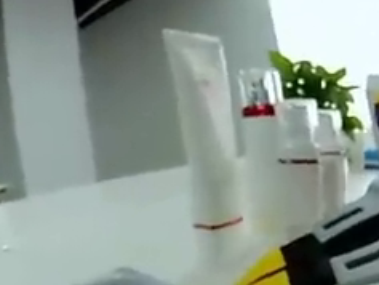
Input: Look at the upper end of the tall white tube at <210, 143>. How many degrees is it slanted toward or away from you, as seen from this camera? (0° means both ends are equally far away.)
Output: 0°
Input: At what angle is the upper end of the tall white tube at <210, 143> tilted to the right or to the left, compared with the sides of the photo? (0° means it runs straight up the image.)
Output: Left by 7°
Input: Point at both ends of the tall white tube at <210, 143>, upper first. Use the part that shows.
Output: <190, 25> and <221, 264>
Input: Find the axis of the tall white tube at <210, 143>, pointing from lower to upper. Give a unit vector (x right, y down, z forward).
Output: x=-0.12, y=-0.99, z=0.01
